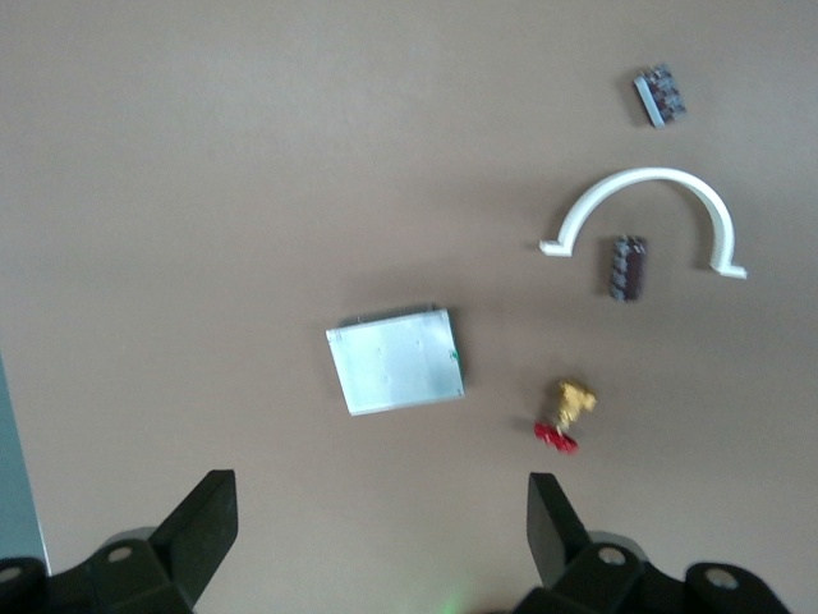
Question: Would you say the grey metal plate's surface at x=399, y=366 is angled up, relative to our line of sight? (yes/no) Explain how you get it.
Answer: Normal (right, down, forward): x=-0.08, y=0.29, z=-0.95
Result: no

